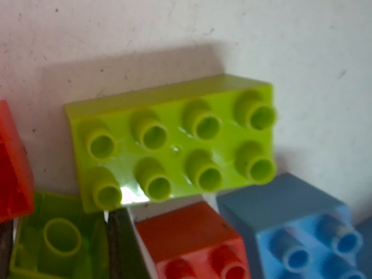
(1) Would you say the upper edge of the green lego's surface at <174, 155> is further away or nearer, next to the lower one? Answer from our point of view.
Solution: Nearer
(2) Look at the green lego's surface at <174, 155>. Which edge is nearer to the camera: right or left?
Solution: Left
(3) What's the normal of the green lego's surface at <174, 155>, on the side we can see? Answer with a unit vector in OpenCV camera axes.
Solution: (0.52, 0.33, -0.79)
